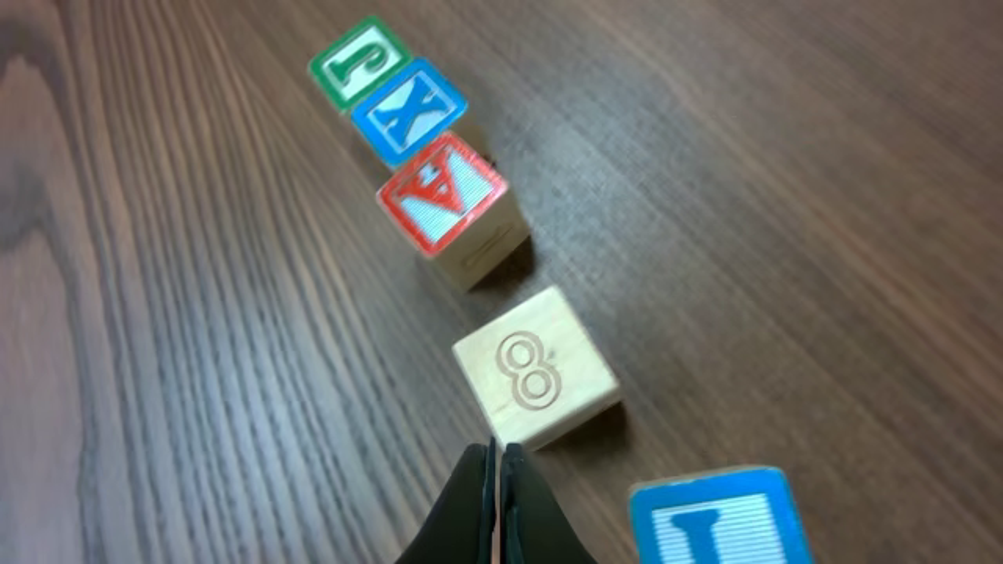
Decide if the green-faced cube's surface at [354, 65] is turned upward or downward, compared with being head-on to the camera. Upward
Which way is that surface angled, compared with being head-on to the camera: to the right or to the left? To the left
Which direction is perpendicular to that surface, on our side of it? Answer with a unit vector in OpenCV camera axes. [-0.24, -0.32, -0.91]
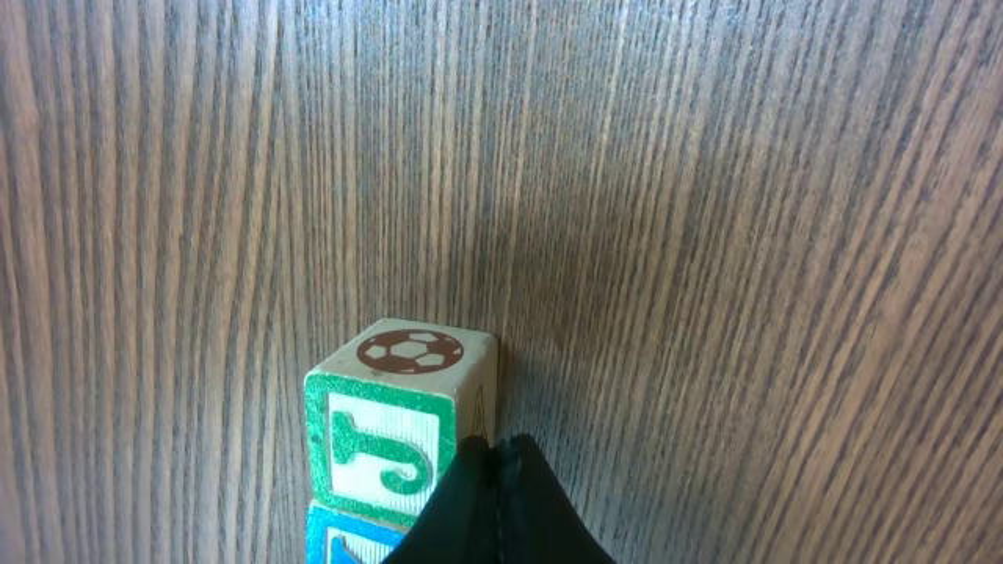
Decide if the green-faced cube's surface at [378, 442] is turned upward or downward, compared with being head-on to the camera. Downward
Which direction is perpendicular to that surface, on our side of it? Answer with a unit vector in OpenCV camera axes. [-0.22, 0.24, -0.94]
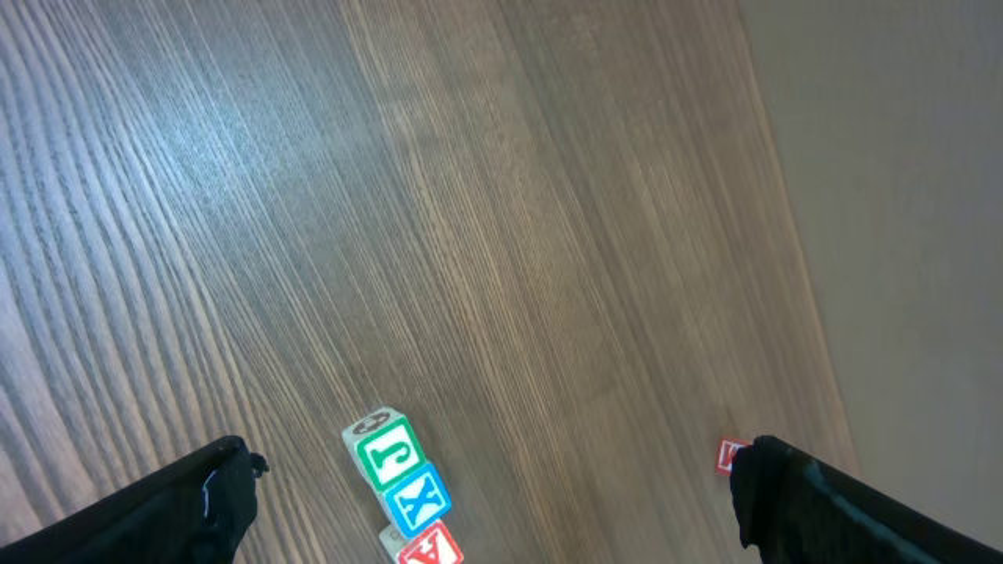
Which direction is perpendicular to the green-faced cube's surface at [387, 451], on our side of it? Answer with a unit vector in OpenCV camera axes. [0.49, -0.06, -0.87]
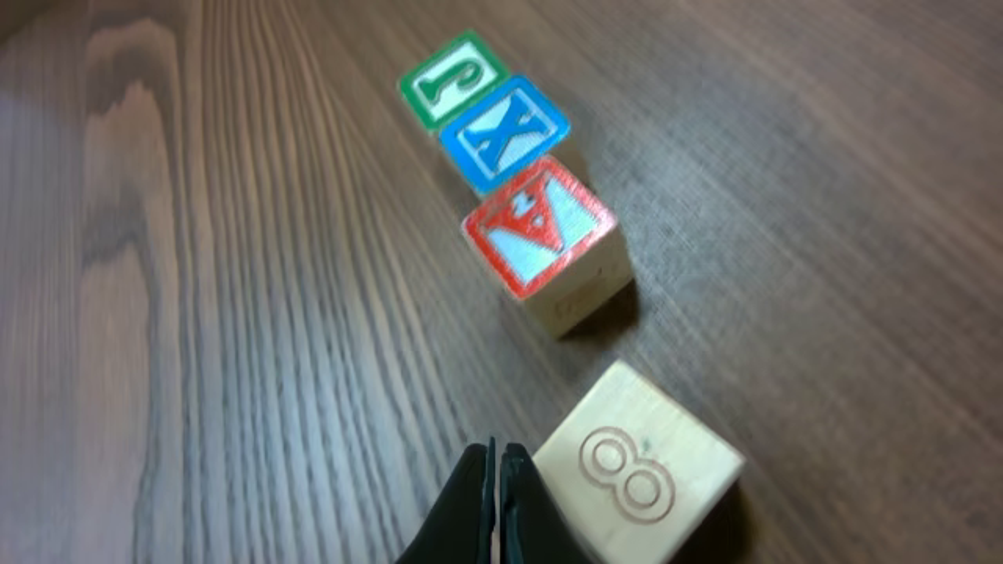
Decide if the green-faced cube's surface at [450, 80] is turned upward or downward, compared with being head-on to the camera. Upward
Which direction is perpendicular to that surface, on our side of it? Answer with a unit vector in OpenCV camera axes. [-0.34, -0.39, -0.86]
